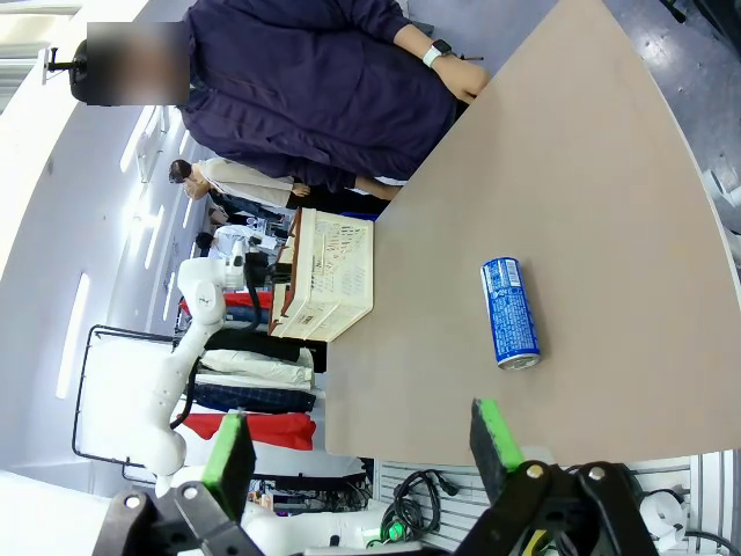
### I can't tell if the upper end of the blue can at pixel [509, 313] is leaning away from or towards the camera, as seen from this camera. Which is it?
away from the camera

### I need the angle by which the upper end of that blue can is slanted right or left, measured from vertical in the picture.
left by 11 degrees

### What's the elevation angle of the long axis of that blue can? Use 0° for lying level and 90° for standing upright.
1 degree

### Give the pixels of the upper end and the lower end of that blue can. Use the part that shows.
[497, 258] and [519, 369]

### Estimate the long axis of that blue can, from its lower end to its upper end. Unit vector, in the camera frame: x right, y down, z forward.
[-0.05, -0.88, 0.47]

